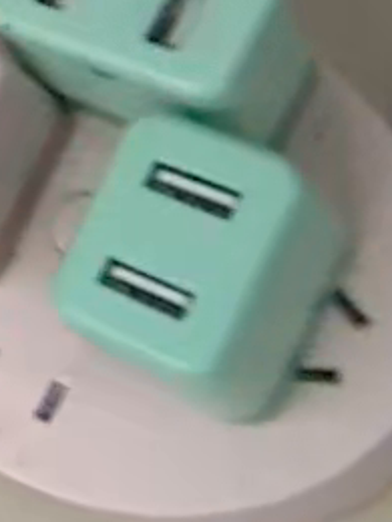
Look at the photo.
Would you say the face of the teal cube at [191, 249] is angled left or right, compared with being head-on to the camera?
Left
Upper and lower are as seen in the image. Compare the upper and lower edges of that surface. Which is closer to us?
Lower
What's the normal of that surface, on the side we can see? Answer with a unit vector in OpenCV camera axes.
[-0.18, -0.20, -0.96]
